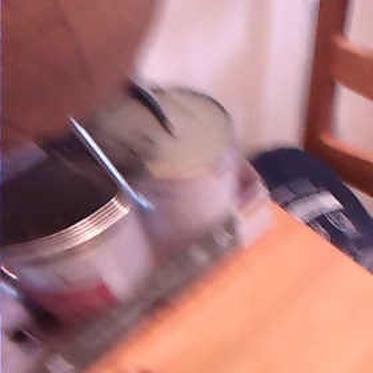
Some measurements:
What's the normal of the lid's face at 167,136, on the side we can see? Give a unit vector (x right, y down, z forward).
(-0.12, -0.68, -0.73)
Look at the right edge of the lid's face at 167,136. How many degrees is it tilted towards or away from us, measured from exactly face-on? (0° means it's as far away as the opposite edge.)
10° towards.
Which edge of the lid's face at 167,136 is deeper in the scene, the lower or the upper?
Upper.
